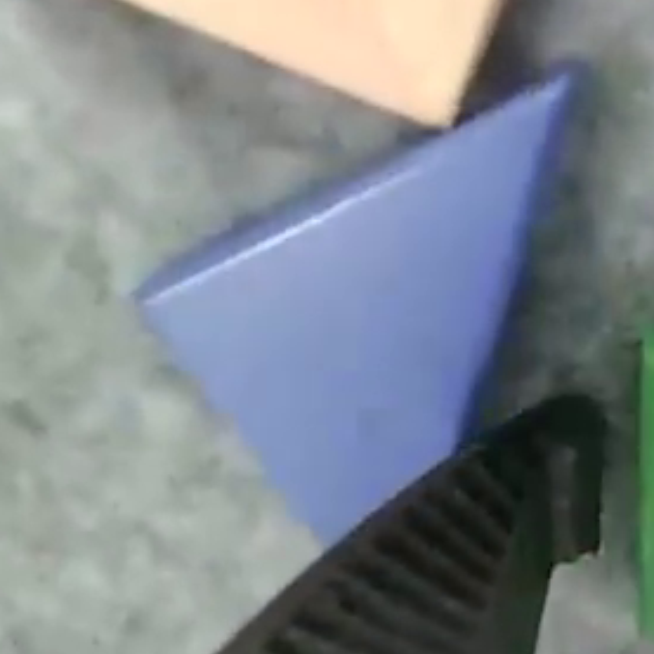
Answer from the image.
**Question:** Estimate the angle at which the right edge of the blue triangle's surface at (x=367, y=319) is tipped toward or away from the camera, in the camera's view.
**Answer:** Toward the camera by 12 degrees.

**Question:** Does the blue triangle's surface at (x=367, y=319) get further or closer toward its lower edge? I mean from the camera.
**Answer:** Further.

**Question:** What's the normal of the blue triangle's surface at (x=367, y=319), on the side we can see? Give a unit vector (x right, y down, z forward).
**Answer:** (-0.22, 0.48, -0.85)

